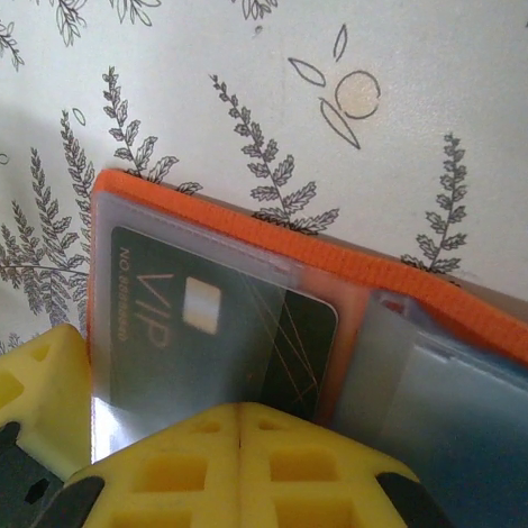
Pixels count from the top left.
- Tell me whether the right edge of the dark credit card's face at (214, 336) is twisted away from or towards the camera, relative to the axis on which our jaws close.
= Towards.
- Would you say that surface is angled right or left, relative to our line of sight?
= Left.
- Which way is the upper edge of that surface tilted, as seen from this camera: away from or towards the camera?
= Towards.
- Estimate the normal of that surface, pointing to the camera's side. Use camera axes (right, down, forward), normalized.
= [-0.47, 0.30, -0.83]
